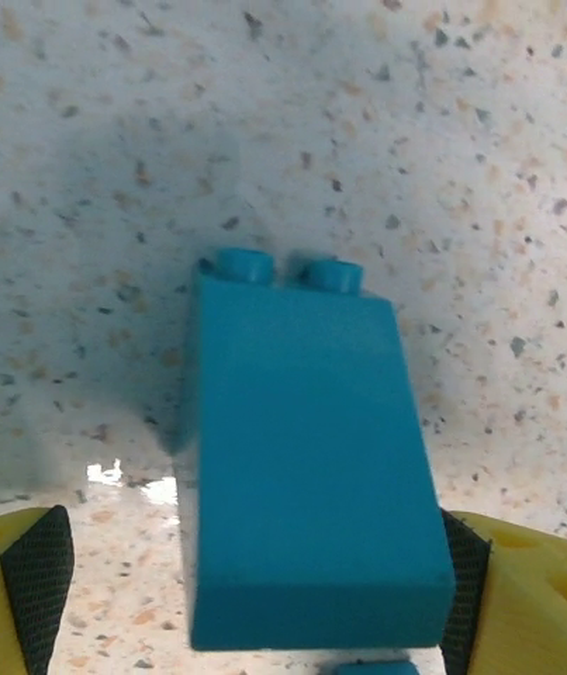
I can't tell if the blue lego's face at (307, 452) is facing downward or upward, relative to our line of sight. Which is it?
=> Up
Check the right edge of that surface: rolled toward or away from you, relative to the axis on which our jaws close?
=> Away
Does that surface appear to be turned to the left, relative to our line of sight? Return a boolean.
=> False
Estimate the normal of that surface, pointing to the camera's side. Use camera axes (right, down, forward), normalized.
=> x=0.26, y=-0.46, z=-0.85
